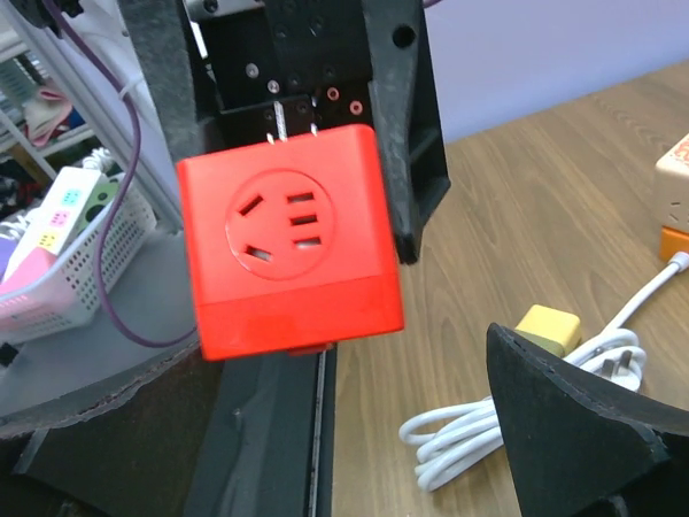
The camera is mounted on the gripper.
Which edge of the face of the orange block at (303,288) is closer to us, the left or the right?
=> Right
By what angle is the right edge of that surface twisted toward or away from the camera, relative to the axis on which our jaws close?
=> 7° toward
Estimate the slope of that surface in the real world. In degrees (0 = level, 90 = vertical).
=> 46°
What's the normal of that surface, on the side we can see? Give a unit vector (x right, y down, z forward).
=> x=-0.18, y=-0.10, z=-0.98
